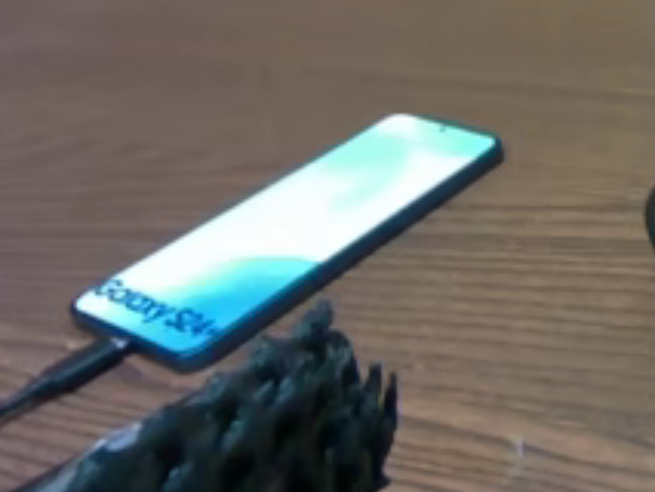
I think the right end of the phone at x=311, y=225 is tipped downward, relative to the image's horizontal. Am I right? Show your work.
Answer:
Ends: right x=483, y=116; left x=102, y=357
Result: No.
